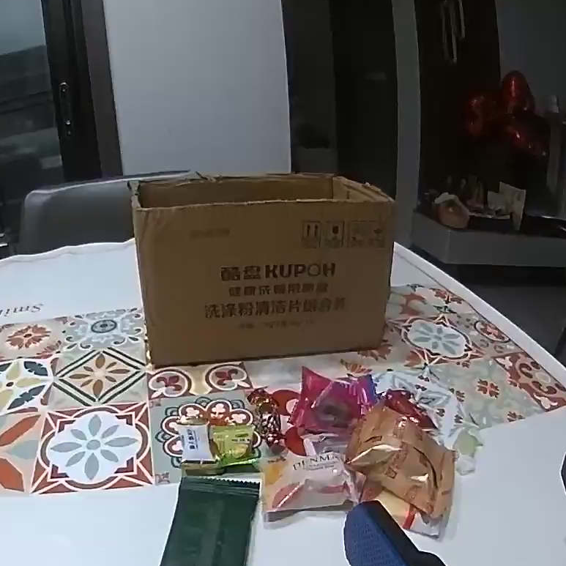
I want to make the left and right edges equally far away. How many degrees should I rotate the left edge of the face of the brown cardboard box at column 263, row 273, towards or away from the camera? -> turn it away from the camera by 14 deg
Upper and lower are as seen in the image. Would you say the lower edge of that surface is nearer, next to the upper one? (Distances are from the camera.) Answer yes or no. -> no
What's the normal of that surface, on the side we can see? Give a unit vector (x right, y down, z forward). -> (0.26, 0.40, -0.88)
